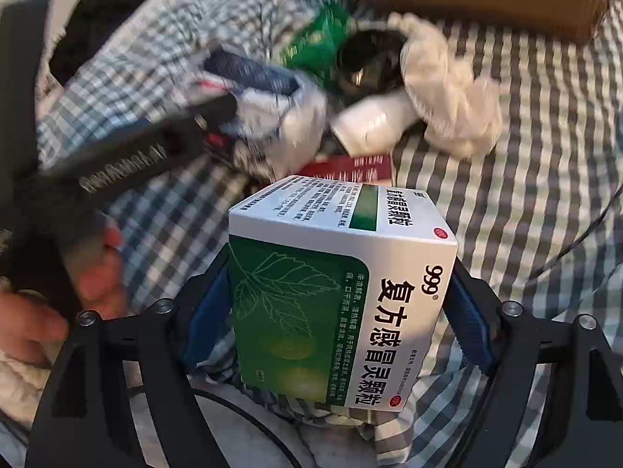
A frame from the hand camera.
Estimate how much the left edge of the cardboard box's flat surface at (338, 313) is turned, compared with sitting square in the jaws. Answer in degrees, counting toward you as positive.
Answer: -6
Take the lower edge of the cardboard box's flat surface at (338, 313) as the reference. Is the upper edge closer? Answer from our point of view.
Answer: yes
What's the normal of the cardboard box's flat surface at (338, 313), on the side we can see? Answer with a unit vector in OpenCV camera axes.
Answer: x=-0.20, y=0.28, z=-0.94
